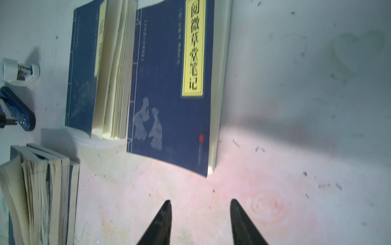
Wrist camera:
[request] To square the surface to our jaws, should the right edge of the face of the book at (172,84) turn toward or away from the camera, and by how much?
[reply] Turn it away from the camera by 23°.
